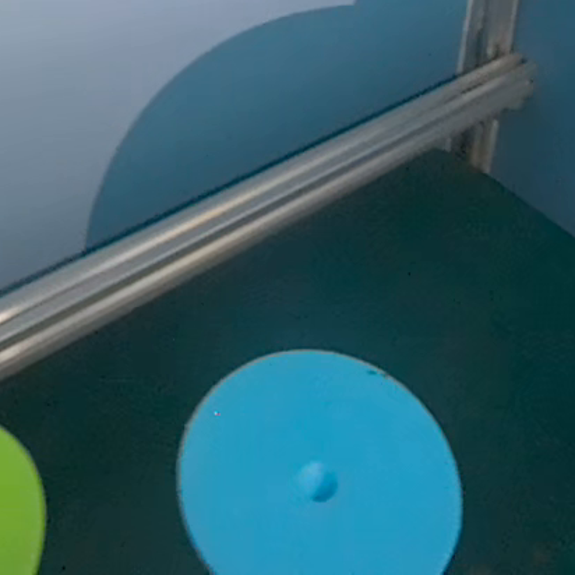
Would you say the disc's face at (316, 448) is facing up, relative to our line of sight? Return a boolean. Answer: true
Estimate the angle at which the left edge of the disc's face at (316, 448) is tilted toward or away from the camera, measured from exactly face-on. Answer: toward by 10 degrees
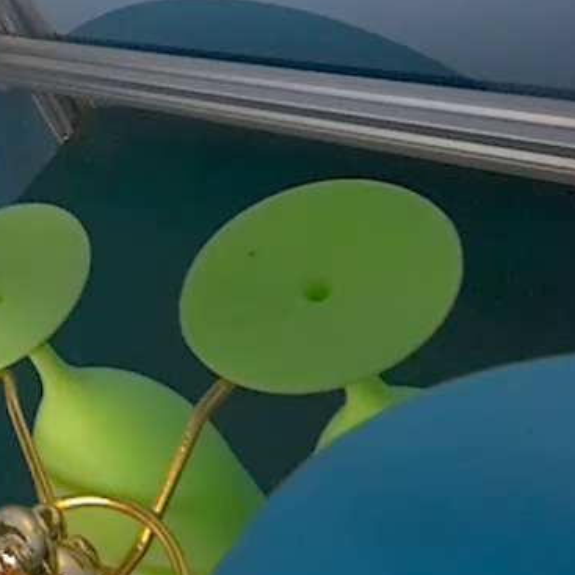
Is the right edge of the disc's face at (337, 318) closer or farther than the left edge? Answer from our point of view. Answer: closer
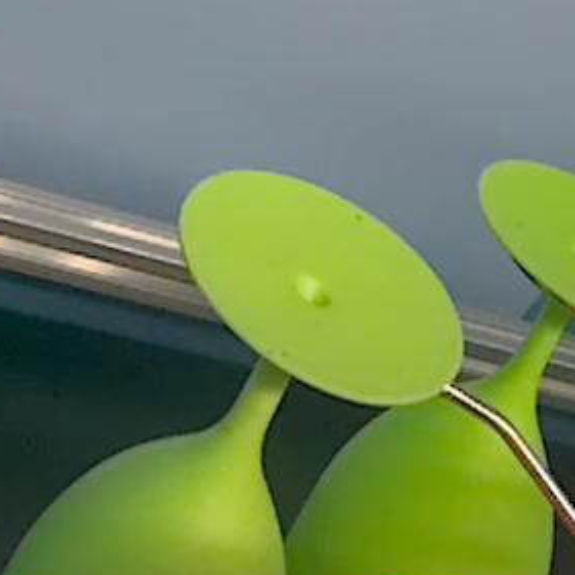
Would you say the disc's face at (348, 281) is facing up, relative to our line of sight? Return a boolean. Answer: true
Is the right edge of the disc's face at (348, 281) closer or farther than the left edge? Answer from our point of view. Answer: farther
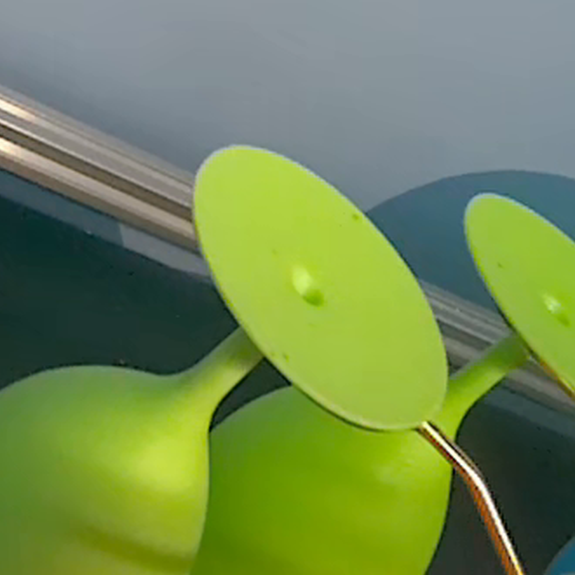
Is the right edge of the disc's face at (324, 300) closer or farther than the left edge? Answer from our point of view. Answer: farther
